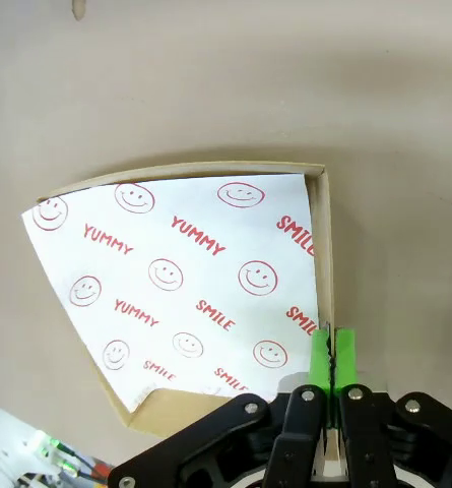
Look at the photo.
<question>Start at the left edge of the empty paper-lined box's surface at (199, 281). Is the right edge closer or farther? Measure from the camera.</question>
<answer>Closer</answer>
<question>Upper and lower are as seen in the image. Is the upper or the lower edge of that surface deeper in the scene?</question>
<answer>The lower edge</answer>
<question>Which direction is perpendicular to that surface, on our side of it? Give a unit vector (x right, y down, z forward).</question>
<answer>[-0.30, 0.43, -0.85]</answer>
